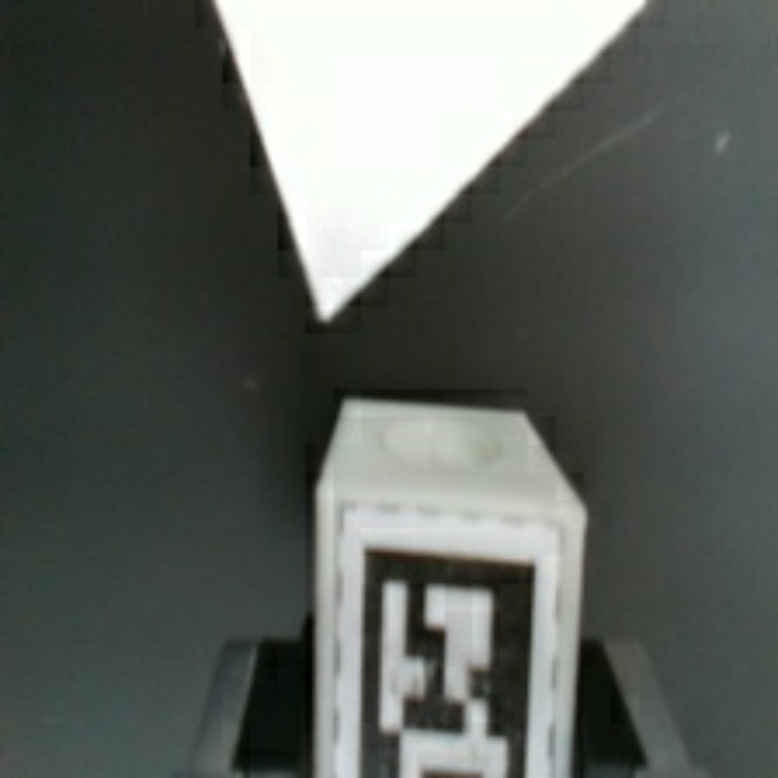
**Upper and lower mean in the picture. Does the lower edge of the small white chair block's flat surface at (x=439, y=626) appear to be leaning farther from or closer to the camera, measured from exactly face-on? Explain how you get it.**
Normal (right, down, forward): x=-0.03, y=0.17, z=-0.98
Result: Farther from the camera

